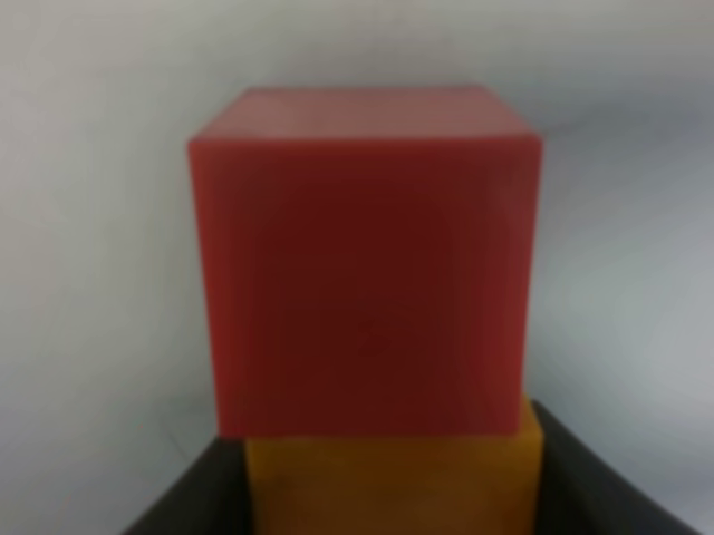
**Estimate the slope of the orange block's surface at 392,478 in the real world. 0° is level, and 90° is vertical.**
4 degrees

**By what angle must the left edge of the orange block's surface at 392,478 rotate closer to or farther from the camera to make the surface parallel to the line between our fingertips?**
turn it farther from the camera by 2 degrees

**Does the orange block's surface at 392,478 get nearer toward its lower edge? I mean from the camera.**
no

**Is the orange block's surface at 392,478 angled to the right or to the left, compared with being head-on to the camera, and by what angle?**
right by 6 degrees

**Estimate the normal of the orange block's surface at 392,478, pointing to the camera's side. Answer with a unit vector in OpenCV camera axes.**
(0.04, 0.33, -0.94)

